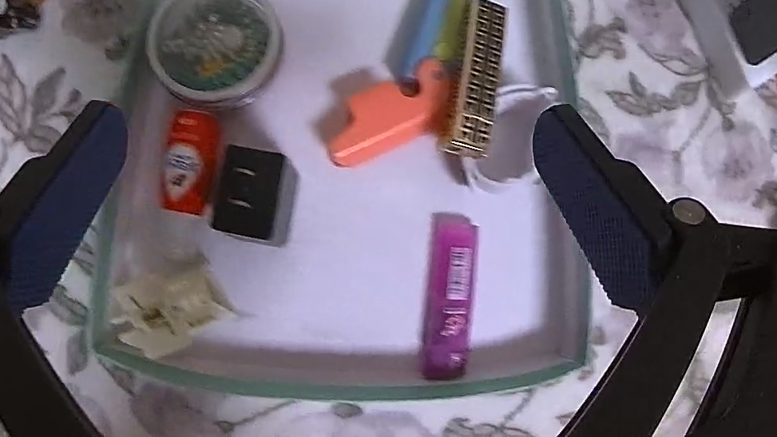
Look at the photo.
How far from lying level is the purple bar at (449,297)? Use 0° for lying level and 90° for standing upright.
1 degree

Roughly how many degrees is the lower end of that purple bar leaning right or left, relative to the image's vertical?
left by 4 degrees

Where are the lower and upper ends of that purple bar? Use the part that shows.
(441,380) and (454,213)

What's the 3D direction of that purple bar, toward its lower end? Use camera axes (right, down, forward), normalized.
(-0.05, 1.00, -0.07)

